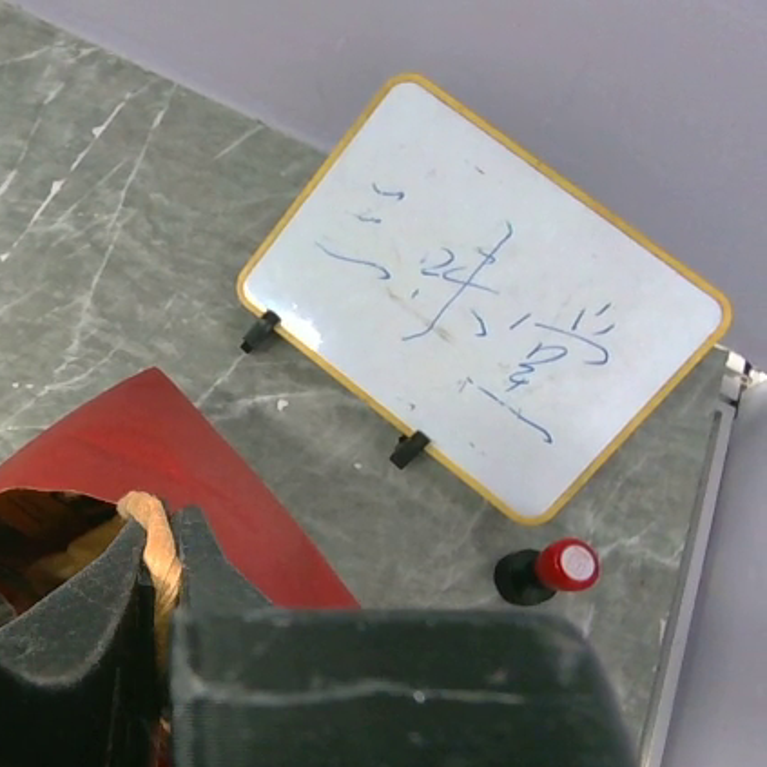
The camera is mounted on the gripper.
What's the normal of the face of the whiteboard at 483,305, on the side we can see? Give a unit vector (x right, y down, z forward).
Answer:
[0.05, 0.02, -1.00]
